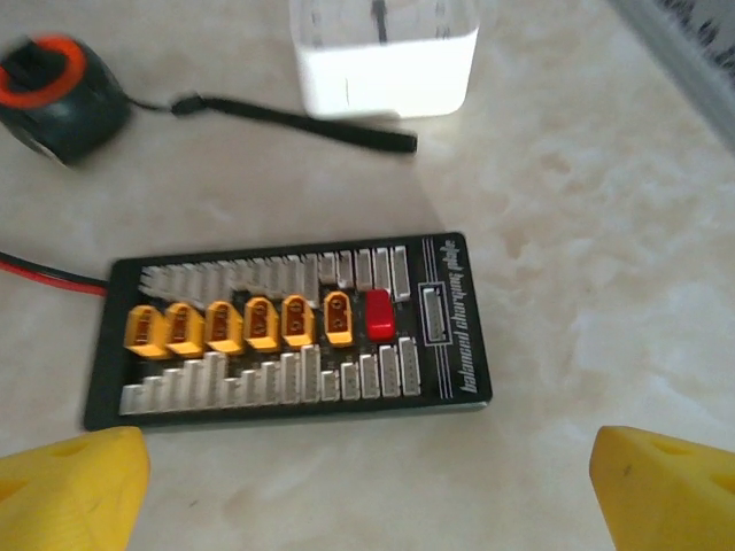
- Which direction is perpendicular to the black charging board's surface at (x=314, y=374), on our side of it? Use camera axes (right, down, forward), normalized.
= x=-0.06, y=-0.38, z=-0.92
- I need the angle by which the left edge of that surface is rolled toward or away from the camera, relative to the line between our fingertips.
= 4° away from the camera
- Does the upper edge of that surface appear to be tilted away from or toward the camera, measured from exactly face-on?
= Away from the camera
